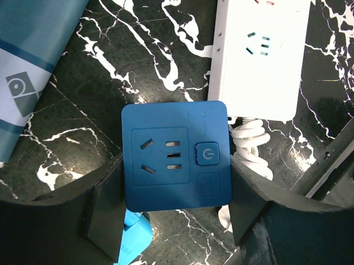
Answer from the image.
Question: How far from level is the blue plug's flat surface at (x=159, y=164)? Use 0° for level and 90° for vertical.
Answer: 15°

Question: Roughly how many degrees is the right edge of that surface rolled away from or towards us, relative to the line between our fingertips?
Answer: away by 3°

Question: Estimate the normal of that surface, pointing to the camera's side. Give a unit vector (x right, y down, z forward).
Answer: [0.03, -0.04, -1.00]

